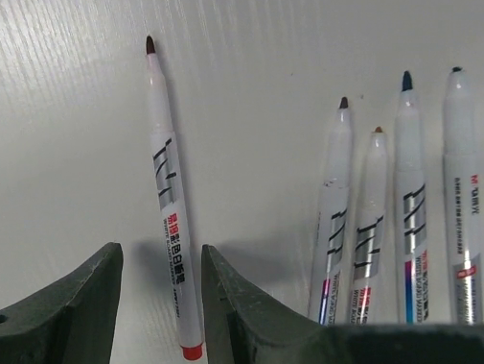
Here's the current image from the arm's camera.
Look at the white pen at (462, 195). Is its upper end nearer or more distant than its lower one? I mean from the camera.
Nearer

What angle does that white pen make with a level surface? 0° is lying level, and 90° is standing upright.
2 degrees

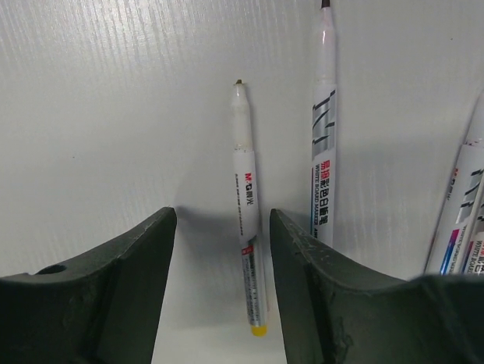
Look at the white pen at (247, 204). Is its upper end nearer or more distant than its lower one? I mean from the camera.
Nearer

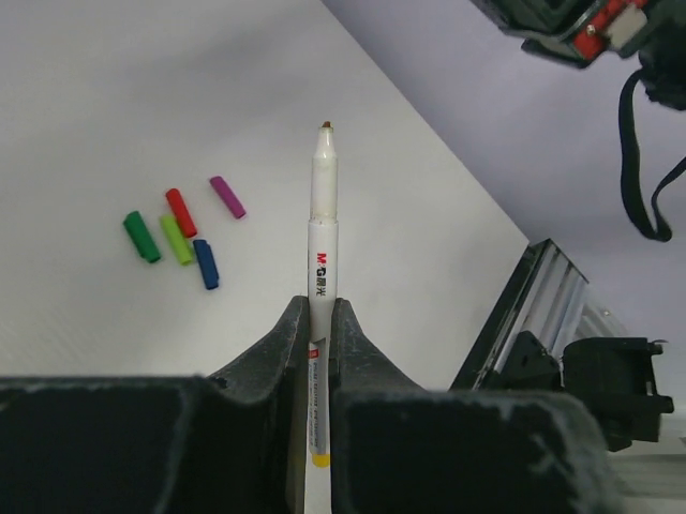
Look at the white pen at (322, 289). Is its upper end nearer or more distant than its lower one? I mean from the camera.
Nearer

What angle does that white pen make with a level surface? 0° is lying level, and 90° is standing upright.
35 degrees

